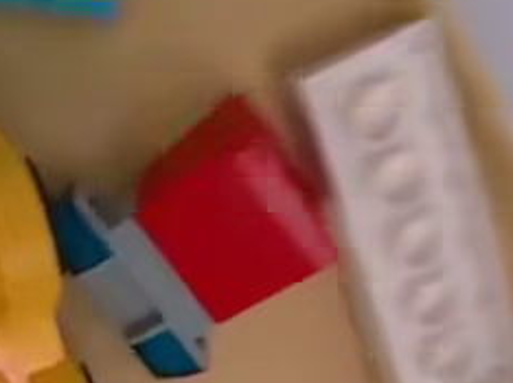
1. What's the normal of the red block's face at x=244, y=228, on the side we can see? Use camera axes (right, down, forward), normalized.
x=0.08, y=0.35, z=-0.93
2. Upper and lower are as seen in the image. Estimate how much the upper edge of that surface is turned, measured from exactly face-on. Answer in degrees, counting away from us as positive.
-23
